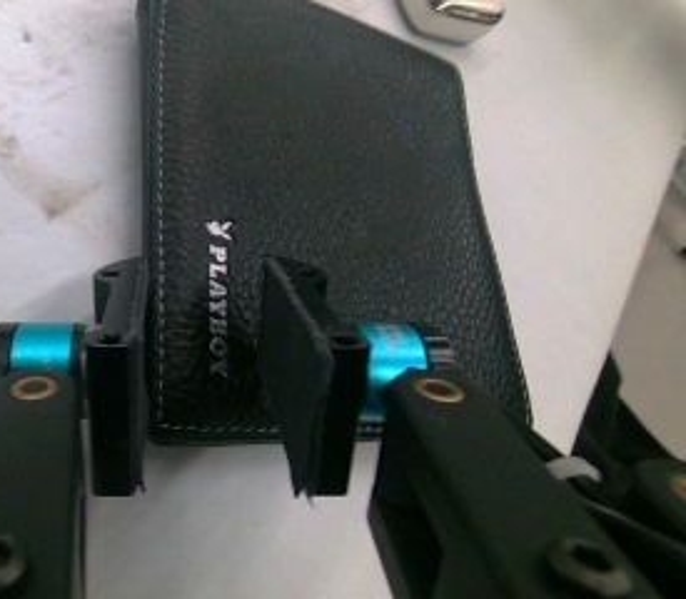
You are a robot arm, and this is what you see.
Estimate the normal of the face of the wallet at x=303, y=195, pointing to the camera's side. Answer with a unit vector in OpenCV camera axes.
x=0.63, y=-0.33, z=-0.71
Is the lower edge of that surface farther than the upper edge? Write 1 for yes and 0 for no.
0
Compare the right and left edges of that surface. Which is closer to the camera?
Left.
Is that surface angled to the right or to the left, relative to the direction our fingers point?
Right.
